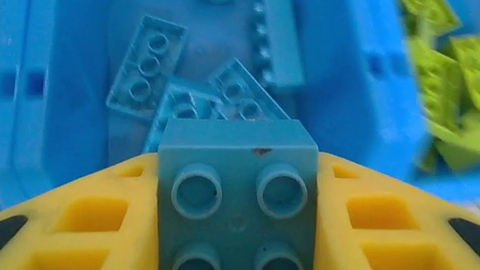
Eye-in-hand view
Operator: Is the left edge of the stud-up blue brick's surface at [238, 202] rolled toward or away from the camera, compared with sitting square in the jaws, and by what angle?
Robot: toward by 2 deg
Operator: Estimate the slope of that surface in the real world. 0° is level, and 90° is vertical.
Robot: 25 deg
